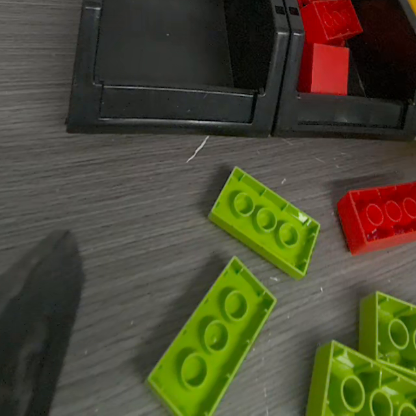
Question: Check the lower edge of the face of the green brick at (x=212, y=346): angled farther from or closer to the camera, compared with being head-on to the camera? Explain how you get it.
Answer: Normal (right, down, forward): x=0.31, y=-0.36, z=-0.88
Result: Closer to the camera

